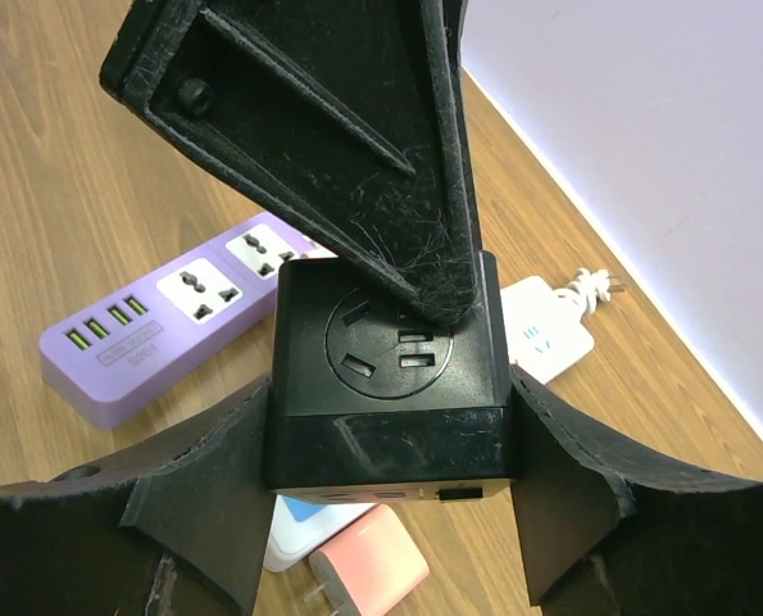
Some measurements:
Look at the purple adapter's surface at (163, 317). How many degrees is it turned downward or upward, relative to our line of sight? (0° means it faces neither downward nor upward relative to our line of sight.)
upward by 32 degrees
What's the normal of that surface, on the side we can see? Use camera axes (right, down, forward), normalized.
x=0.39, y=-0.55, z=-0.74
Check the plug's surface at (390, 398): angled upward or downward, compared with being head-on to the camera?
upward
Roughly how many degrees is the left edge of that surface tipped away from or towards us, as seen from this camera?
away from us by 4 degrees
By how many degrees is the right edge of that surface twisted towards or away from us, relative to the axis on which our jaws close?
towards us by 1 degree
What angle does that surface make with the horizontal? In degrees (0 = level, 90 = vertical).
32 degrees
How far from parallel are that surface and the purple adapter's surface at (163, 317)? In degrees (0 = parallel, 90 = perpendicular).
31 degrees
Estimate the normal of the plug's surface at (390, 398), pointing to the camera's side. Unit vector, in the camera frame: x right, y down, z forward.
x=-0.09, y=-0.38, z=-0.92
